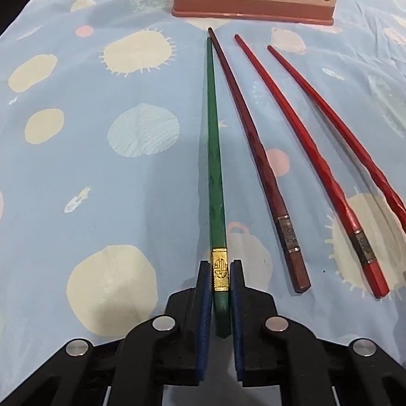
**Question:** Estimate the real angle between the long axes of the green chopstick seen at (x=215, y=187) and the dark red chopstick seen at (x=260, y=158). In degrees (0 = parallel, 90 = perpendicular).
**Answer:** 11°.

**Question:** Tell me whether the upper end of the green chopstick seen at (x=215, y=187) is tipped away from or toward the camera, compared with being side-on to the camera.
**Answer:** Away.

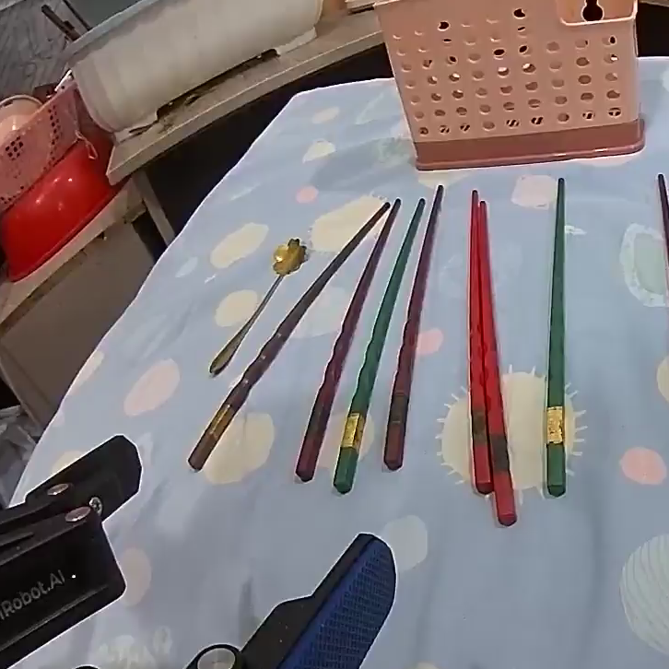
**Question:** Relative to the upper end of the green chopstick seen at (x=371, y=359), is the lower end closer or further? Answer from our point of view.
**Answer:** Closer.

